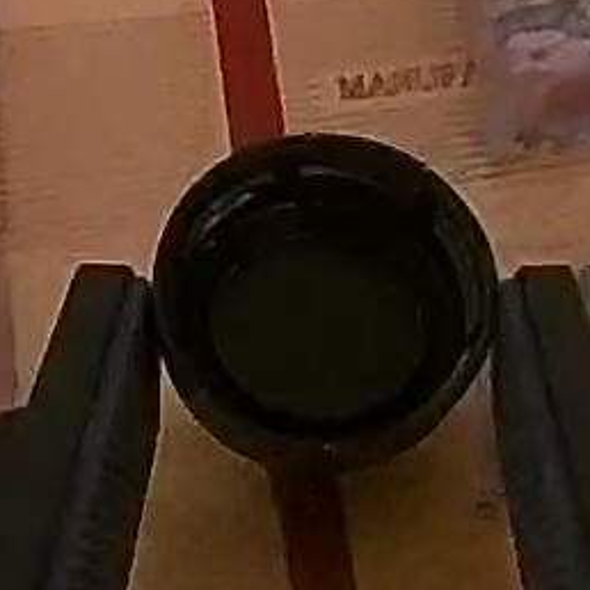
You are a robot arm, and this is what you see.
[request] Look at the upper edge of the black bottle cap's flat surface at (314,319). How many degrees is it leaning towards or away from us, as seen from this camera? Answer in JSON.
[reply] {"direction": "away", "degrees": 3}
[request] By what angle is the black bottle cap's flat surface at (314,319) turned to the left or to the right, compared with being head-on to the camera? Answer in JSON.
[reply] {"direction": "left", "degrees": 2}
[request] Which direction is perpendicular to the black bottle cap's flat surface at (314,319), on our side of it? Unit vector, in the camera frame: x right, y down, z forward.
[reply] [-0.04, -0.07, -1.00]
